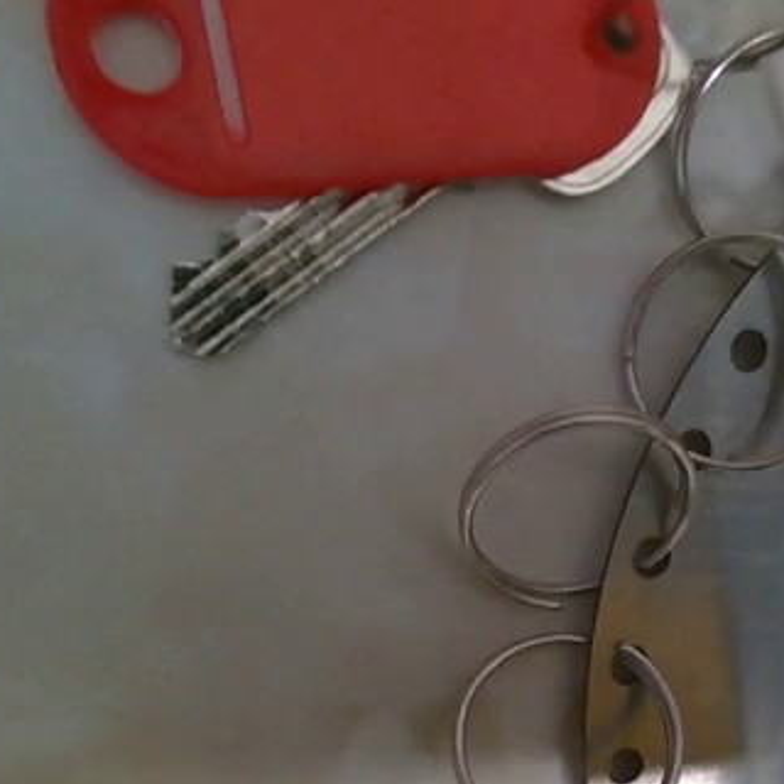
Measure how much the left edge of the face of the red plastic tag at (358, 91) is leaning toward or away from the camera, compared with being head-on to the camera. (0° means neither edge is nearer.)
toward the camera by 7 degrees
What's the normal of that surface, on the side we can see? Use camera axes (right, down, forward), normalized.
(0.14, 0.07, -0.99)
